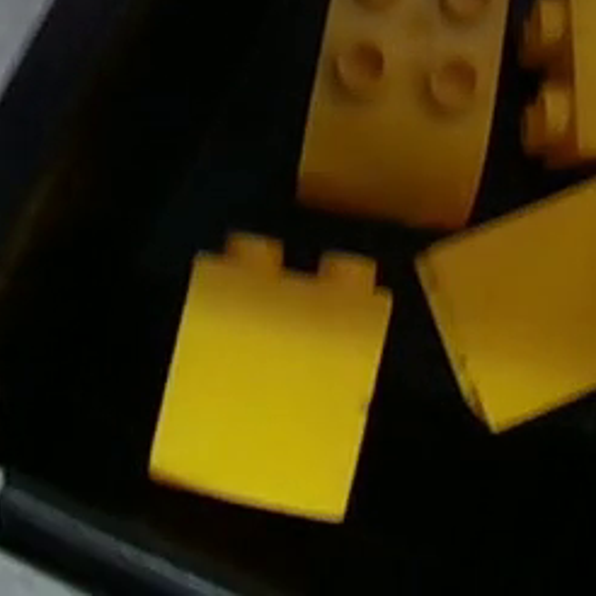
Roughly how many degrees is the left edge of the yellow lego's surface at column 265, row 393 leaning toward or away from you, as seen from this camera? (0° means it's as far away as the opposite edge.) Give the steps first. Normal (right, down, forward): [-0.03, 0.04, -1.00]
Result: Away by 3°.
